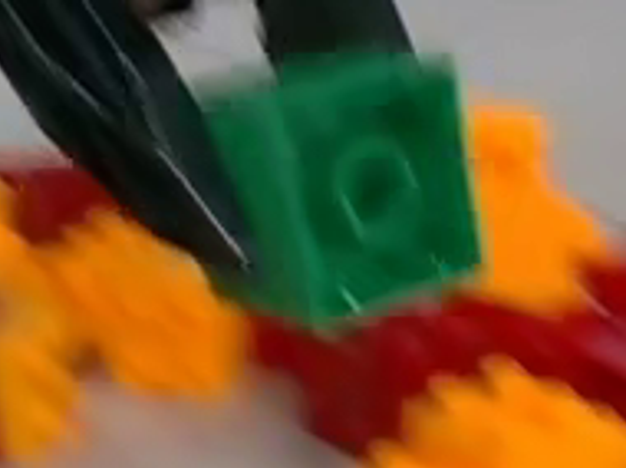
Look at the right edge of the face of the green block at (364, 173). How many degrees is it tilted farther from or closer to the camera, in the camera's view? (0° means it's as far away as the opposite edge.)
Farther from the camera by 22°
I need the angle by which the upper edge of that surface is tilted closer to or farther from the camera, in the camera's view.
Closer to the camera by 1°
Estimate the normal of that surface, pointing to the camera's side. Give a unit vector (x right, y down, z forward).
[0.34, 0.05, -0.94]
